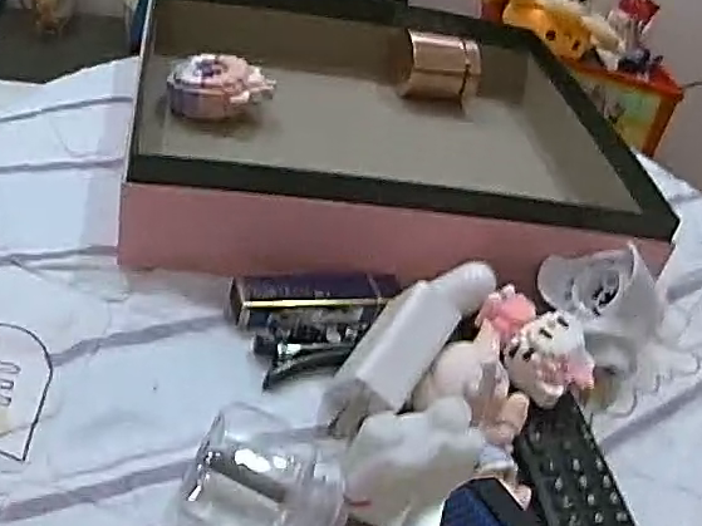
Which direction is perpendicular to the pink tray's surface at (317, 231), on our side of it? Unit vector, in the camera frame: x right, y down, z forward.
(0.15, 0.61, -0.78)

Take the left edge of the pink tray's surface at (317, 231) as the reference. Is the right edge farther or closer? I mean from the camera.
Farther

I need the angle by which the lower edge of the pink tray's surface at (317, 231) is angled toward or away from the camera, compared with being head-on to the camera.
35 degrees away

